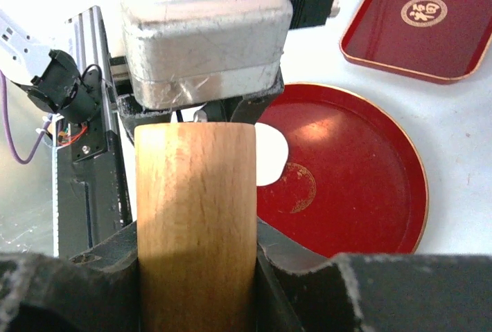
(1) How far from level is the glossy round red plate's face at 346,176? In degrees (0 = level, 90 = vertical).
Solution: 0 deg
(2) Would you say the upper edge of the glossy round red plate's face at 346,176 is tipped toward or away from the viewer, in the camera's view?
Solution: away from the viewer
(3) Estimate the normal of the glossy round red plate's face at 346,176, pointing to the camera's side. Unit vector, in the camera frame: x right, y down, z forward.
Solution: (-0.19, -0.37, -0.91)
